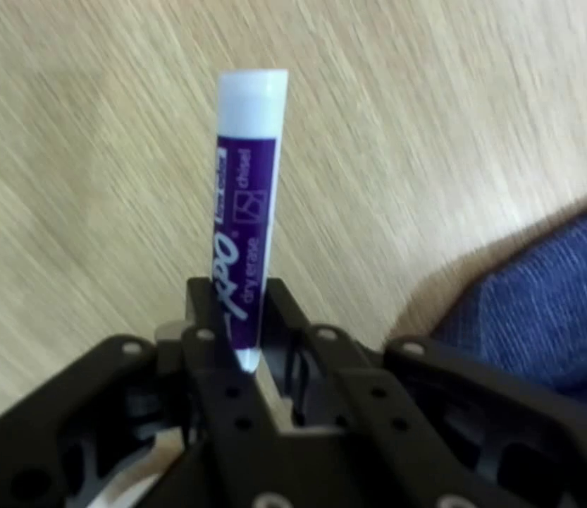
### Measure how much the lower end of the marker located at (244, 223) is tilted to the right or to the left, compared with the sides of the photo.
to the left by 3°

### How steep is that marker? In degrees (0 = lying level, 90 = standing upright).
1°

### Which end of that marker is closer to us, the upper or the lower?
the upper end

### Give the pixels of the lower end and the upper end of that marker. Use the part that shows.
(237, 370) and (252, 69)

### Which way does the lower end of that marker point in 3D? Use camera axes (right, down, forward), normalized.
x=-0.08, y=0.92, z=0.39

